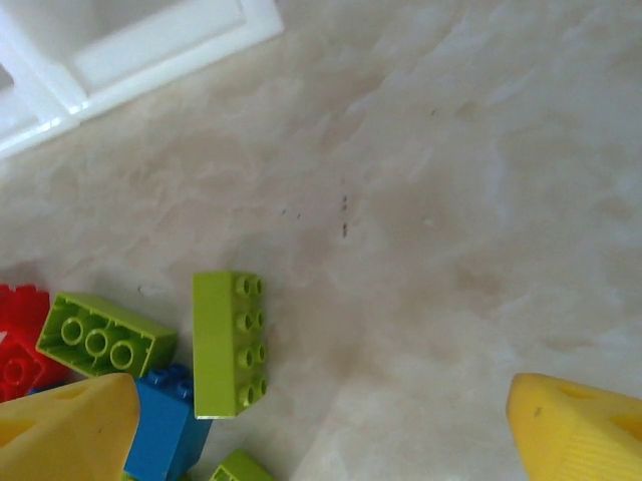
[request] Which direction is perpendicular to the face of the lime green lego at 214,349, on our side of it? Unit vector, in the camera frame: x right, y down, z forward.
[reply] (-0.16, -0.14, -0.98)
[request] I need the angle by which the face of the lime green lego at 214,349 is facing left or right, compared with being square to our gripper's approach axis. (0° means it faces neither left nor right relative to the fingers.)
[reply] 11° left
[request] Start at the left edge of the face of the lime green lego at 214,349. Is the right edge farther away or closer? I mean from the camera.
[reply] Closer
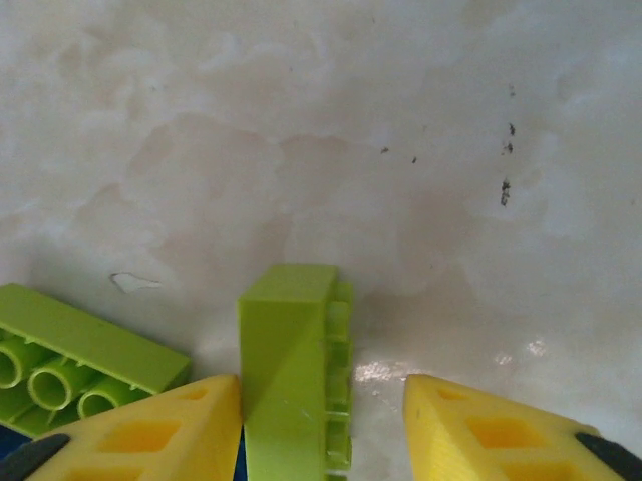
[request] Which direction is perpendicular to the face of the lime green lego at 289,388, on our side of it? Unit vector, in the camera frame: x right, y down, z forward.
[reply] (-0.10, 0.19, -0.98)
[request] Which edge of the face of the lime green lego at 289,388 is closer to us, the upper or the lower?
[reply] Upper
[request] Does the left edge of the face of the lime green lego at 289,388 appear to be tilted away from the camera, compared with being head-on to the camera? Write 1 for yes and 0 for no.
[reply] 1
